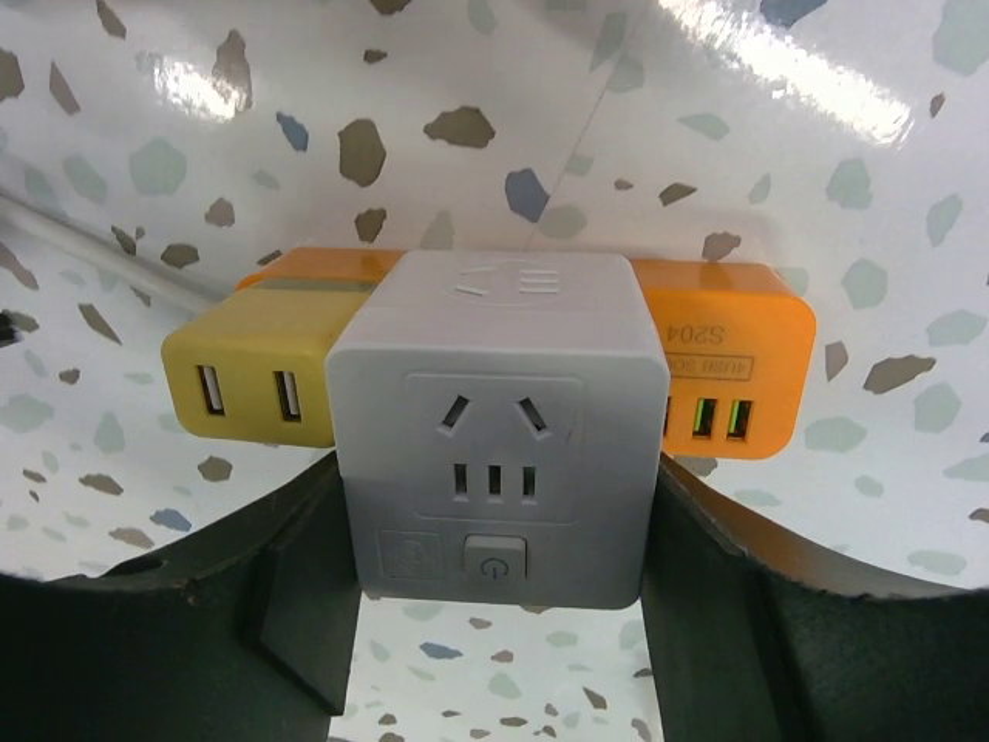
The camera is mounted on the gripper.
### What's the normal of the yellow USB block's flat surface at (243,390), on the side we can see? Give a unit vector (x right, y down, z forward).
[-0.18, 0.41, -0.90]

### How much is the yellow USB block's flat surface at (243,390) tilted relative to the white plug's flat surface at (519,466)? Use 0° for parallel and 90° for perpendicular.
5°

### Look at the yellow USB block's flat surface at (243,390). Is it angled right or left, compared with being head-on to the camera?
Left

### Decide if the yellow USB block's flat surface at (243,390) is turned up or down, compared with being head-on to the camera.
Down

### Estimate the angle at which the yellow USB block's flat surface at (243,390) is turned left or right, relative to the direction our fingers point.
Left by 10°

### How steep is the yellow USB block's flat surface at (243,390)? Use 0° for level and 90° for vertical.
5°

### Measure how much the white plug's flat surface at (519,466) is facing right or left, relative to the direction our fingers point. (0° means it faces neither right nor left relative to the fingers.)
Left by 4°

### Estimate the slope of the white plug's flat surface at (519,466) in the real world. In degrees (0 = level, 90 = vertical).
5°

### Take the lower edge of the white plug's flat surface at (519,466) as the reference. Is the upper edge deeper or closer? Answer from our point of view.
Closer

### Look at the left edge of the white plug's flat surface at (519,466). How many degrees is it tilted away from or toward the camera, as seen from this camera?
Away from the camera by 4°

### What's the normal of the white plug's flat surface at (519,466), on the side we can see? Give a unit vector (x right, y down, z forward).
[-0.09, 0.43, -0.90]

